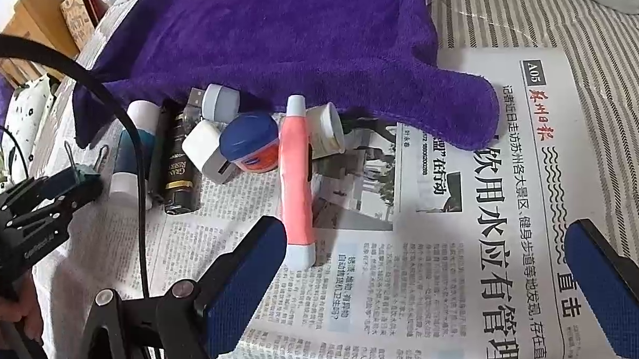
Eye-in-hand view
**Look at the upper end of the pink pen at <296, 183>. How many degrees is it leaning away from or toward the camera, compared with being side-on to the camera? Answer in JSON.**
{"direction": "toward", "degrees": 2}

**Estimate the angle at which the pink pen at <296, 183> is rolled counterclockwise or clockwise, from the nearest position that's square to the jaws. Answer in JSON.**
{"direction": "counterclockwise", "degrees": 3}

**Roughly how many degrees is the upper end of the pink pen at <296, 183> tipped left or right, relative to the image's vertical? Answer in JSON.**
{"direction": "left", "degrees": 3}

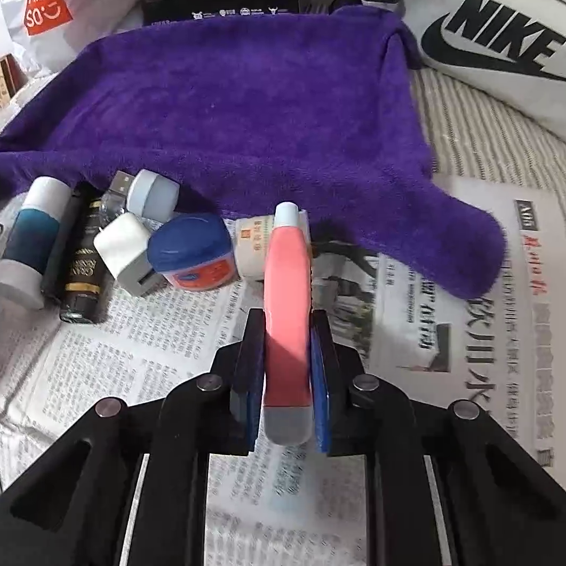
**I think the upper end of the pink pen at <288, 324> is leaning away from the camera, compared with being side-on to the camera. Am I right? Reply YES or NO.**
YES

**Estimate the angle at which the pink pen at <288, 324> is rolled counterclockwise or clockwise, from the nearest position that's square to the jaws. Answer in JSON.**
{"direction": "counterclockwise", "degrees": 1}

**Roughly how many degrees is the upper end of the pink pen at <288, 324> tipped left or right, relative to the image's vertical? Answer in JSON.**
{"direction": "left", "degrees": 1}

